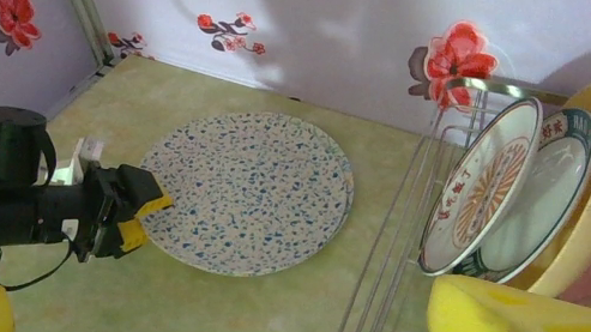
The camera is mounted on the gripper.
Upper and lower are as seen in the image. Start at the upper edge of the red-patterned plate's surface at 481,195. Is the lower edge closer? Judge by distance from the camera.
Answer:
Yes
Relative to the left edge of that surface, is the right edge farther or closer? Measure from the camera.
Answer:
Closer
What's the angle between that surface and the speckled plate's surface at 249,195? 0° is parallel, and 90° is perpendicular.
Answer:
70°
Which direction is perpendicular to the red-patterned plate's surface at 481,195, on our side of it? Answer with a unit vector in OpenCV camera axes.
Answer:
x=-0.87, y=-0.50, z=0.02
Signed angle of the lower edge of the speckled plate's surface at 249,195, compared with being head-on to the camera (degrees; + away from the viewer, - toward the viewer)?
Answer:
-38
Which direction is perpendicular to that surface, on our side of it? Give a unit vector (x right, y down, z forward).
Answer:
x=-0.04, y=-0.66, z=-0.75
